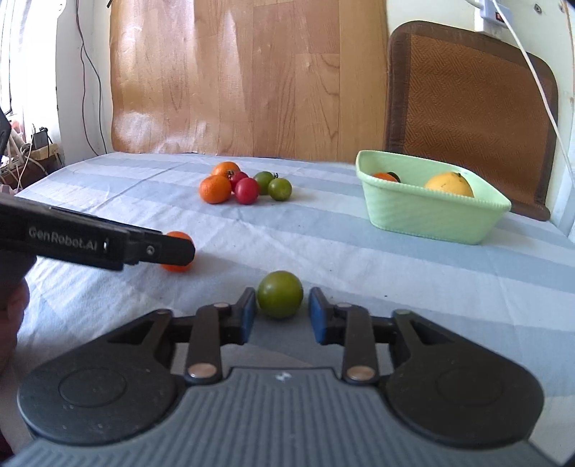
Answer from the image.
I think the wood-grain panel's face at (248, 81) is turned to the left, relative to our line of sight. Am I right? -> yes
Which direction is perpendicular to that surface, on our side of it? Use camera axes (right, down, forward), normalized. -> (-0.33, 0.46, -0.82)
